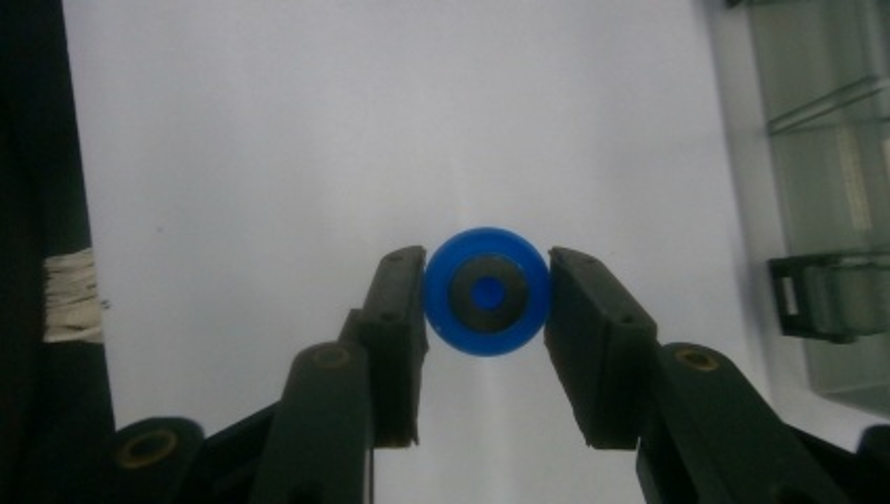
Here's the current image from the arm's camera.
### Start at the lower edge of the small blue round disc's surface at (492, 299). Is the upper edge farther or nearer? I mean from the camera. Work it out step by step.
Normal (right, down, forward): (-0.13, 0.26, -0.96)
Result: Nearer

